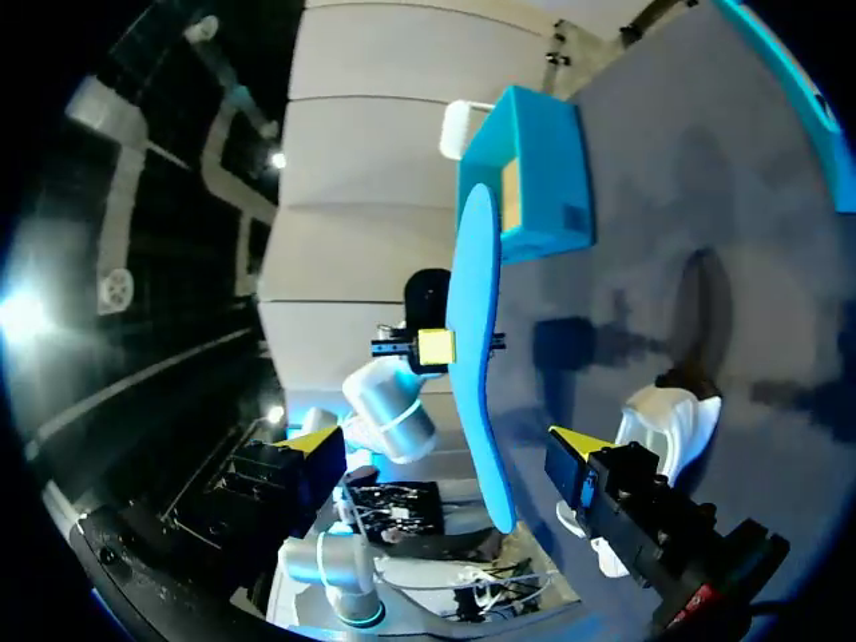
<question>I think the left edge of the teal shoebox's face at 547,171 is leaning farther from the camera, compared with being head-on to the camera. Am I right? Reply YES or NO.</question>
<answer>NO</answer>
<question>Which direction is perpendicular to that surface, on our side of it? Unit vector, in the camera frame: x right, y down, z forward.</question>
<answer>(0.18, 0.07, -0.98)</answer>
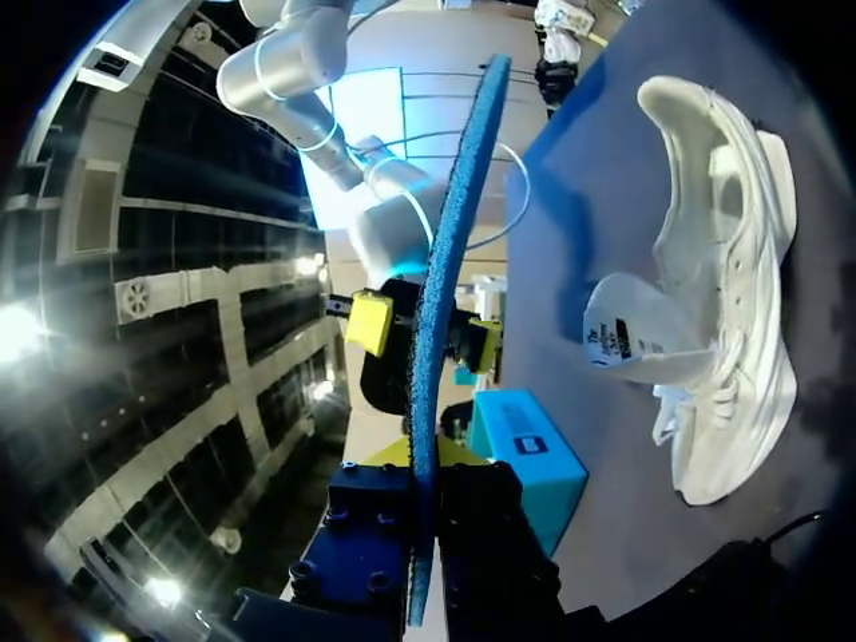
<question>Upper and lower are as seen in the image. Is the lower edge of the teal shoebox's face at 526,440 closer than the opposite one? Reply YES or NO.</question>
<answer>YES</answer>
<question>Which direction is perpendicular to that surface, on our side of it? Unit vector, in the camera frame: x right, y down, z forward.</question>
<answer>(0.02, -0.99, -0.15)</answer>
